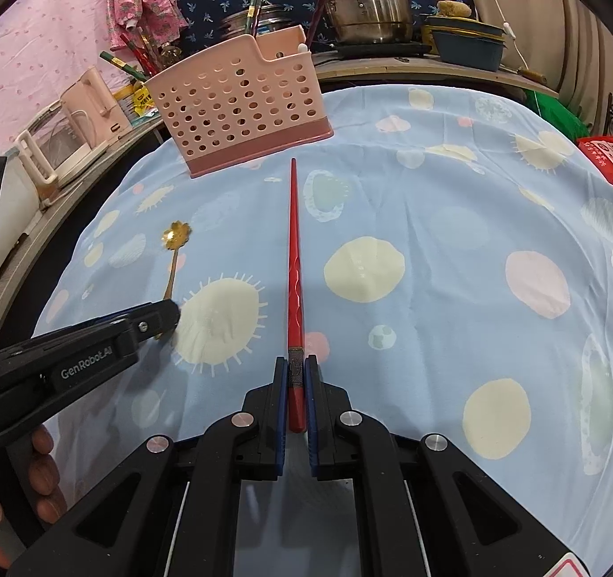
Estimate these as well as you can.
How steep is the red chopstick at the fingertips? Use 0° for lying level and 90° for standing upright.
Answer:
2°
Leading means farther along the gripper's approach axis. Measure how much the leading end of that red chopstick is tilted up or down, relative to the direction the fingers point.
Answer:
38° up
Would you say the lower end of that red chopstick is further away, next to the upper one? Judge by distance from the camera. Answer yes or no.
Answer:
No
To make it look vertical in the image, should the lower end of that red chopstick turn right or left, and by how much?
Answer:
Turn it 1° left
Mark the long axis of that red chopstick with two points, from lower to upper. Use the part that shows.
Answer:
(x=296, y=432) and (x=293, y=158)
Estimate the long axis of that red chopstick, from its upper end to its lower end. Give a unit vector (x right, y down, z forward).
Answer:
[0.03, 0.77, -0.63]
